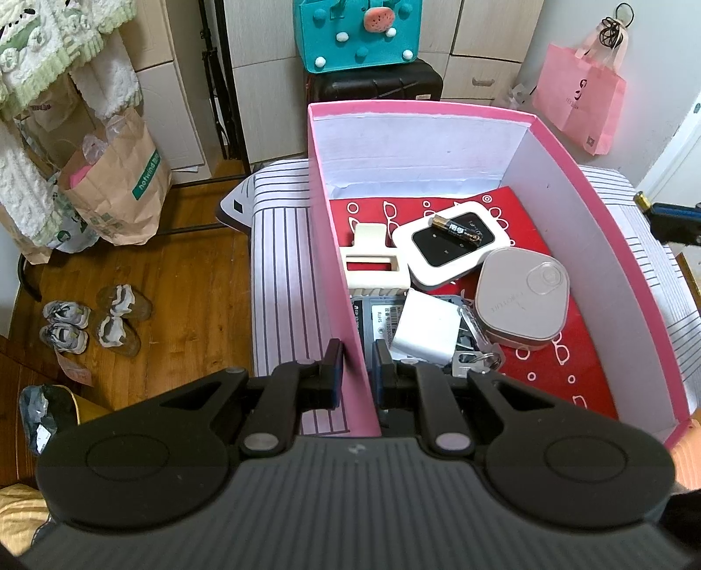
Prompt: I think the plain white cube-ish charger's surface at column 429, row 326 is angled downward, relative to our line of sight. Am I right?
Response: Nope

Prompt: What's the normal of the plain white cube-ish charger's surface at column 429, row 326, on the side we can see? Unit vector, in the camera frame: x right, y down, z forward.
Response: [0.05, -0.46, -0.89]

